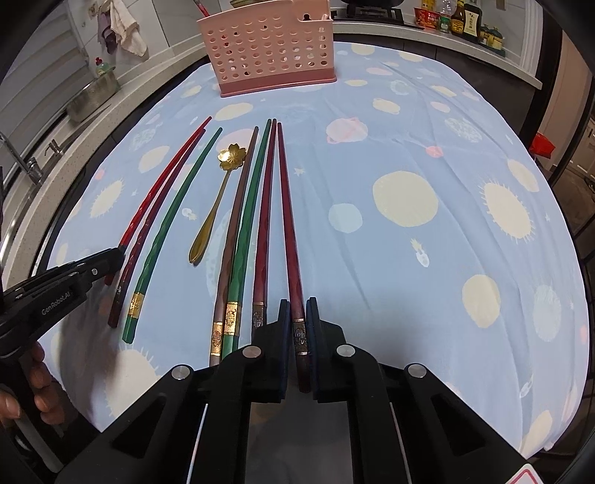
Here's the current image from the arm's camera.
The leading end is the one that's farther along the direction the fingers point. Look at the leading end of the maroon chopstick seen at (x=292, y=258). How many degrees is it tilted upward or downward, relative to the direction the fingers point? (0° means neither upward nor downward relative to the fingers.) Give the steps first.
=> Ends: upper (x=279, y=122); lower (x=306, y=392)
Axis, lower to upper (right, down, forward): [-0.10, -0.84, 0.53]
Fingers: [0.00, -0.22, 0.98]
Result: 45 degrees up.
